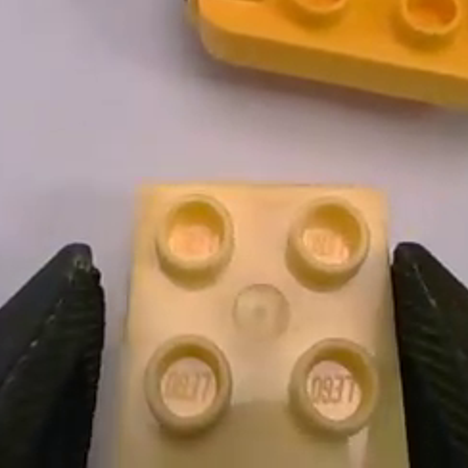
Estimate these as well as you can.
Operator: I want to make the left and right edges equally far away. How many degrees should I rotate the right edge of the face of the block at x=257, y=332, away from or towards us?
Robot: Turn it 2° towards us.
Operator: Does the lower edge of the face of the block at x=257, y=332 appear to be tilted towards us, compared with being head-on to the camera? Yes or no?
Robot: Yes.
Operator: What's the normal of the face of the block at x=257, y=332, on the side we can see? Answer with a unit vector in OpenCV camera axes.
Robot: [0.01, -0.27, -0.96]
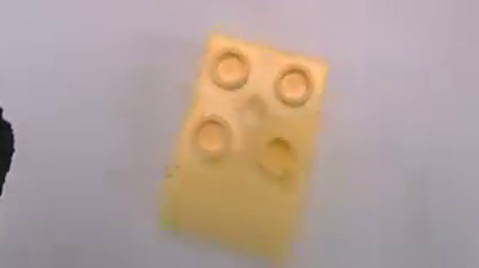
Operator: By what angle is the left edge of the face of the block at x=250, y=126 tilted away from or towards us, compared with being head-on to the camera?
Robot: 1° away from us.
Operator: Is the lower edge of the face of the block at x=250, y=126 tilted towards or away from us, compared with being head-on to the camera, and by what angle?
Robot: 1° away from us.
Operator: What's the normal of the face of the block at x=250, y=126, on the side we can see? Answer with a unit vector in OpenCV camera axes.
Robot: [-0.04, 0.02, -1.00]
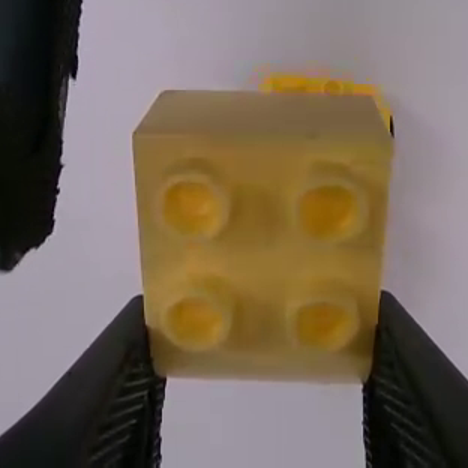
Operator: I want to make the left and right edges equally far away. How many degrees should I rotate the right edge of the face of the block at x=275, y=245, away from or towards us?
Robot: 0°.
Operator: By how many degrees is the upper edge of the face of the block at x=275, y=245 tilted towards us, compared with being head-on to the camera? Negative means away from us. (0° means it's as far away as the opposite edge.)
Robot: 28
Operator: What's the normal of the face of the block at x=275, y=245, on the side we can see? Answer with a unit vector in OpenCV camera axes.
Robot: [-0.07, 0.45, -0.89]
